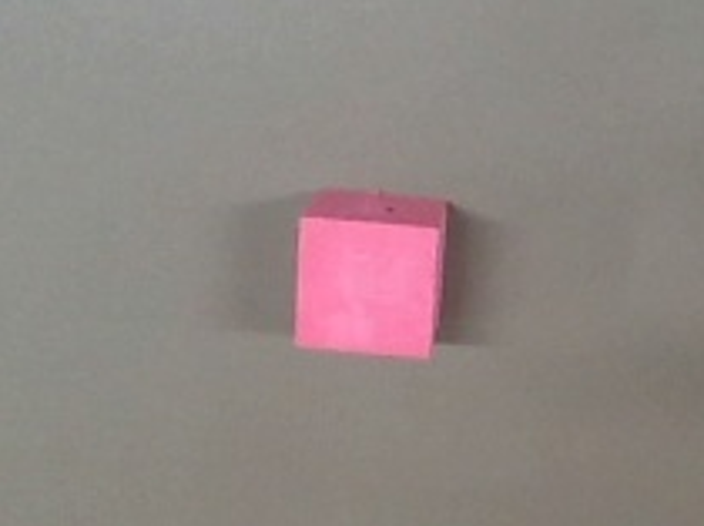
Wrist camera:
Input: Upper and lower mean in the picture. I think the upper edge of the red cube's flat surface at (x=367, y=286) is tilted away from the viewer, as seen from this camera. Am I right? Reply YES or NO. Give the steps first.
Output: Normal (right, down, forward): [-0.13, 0.23, -0.96]
Result: NO
